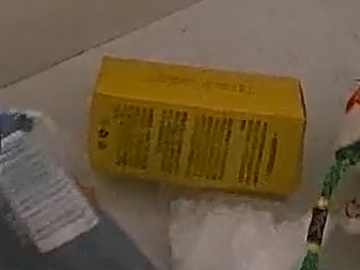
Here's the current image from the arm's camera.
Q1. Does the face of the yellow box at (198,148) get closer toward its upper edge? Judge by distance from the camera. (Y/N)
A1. Y

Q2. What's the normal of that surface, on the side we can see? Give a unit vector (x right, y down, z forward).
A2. [-0.03, 0.42, -0.90]

